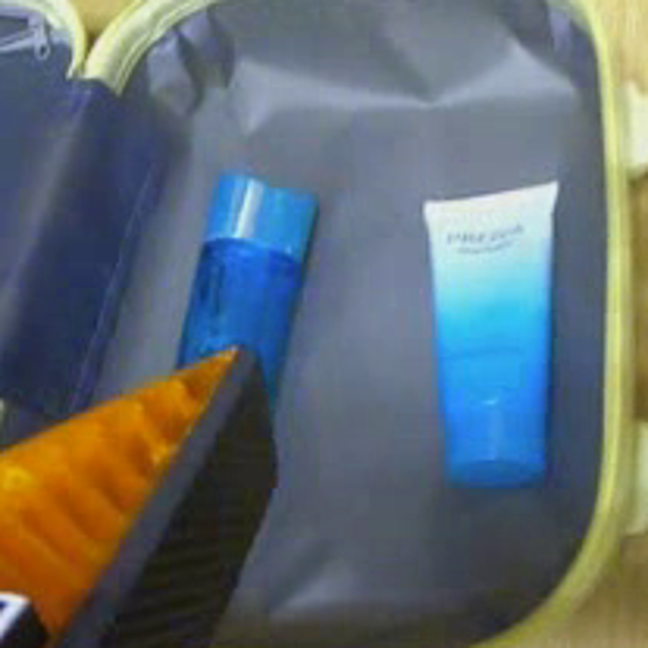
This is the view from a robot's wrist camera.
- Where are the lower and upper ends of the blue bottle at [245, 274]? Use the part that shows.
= [220, 372] and [271, 176]
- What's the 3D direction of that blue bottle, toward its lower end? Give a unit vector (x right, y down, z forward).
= (-0.18, 0.93, -0.32)
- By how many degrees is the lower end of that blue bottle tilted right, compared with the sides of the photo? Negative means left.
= -15
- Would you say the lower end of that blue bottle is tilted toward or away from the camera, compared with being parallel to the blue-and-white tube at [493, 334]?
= Away.
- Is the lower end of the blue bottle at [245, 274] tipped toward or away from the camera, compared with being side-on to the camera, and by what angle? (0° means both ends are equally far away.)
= Toward by 21°.
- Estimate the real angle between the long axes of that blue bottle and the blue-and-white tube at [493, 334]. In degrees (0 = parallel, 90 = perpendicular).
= 9°.
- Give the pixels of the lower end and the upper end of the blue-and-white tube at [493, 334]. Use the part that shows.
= [492, 486] and [494, 180]
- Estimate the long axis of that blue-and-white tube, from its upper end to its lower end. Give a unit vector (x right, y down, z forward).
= (-0.11, 0.89, -0.45)
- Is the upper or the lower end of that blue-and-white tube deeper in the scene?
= Upper.
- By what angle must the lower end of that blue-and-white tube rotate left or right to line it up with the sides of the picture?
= 0°.
